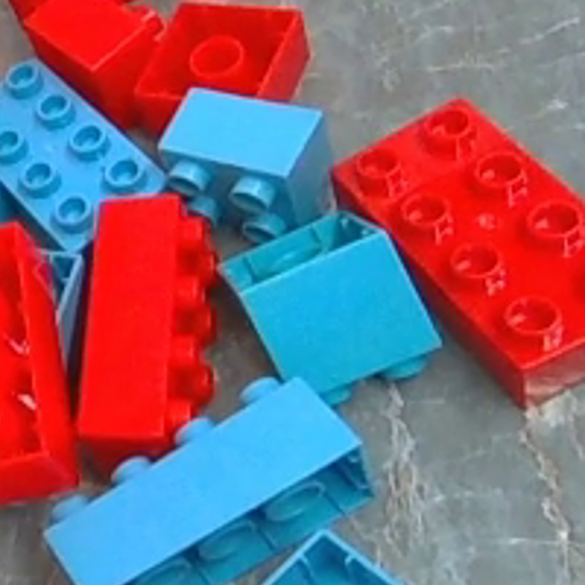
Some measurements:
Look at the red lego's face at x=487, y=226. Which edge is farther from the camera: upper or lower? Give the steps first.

Normal (right, down, forward): x=-0.10, y=-0.47, z=-0.87
Result: upper

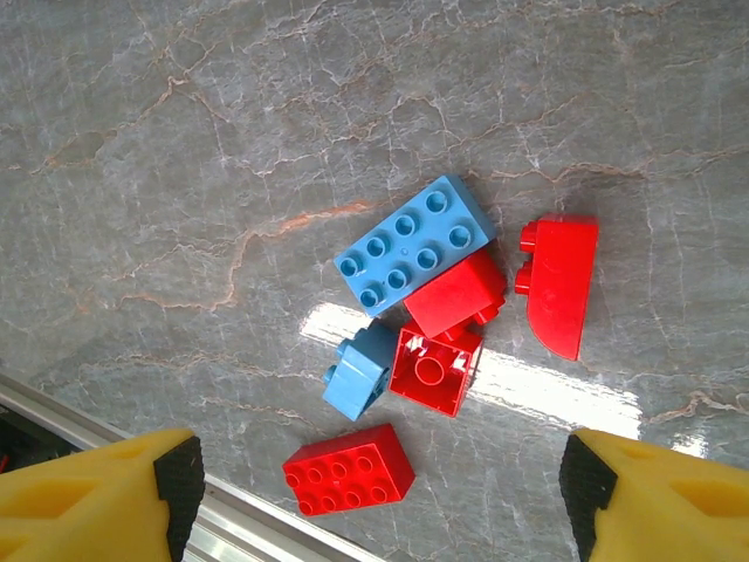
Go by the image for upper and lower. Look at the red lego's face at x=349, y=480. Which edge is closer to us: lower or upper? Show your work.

Normal (right, down, forward): x=-0.42, y=0.17, z=-0.89
Result: upper

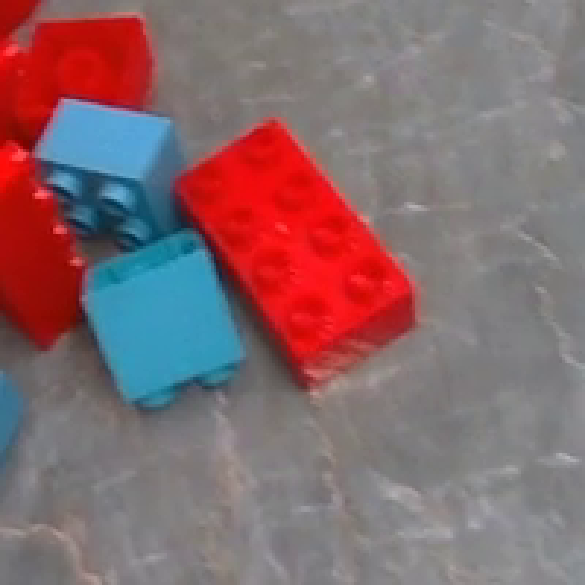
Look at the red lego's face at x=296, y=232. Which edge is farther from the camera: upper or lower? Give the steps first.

Normal (right, down, forward): x=-0.09, y=-0.50, z=-0.86
Result: upper

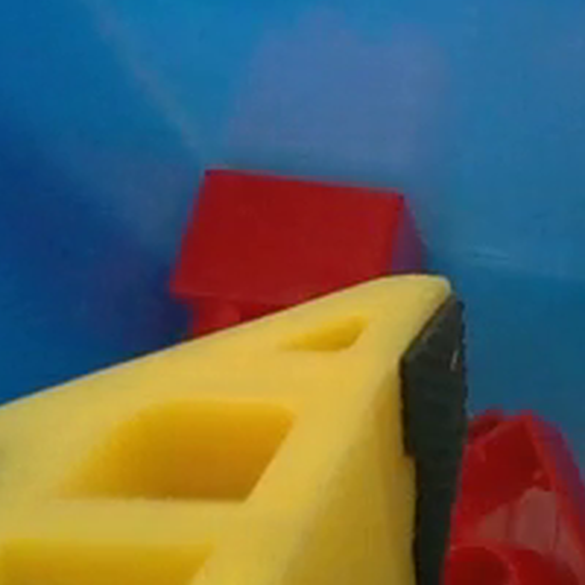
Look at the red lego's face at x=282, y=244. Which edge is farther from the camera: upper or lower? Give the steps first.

Normal (right, down, forward): x=-0.19, y=-0.20, z=-0.96
Result: upper

